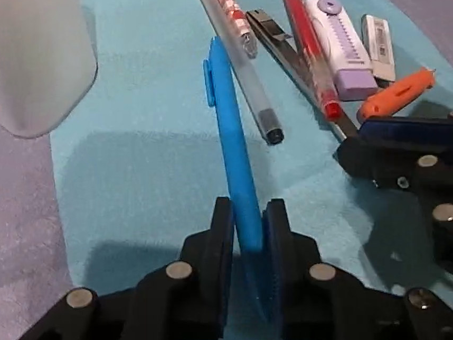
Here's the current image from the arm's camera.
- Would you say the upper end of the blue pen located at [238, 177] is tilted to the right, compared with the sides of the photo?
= No
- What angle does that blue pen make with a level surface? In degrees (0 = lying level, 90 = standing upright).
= 1 degree
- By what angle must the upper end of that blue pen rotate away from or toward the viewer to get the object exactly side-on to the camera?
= Turn it toward the viewer by 29 degrees
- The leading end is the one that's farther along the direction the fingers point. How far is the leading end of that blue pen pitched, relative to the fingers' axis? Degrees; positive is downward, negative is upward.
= -42
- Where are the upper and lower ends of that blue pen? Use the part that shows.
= [213, 38] and [267, 316]
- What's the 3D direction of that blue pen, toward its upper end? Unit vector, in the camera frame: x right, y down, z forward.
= [-0.15, -0.89, 0.42]
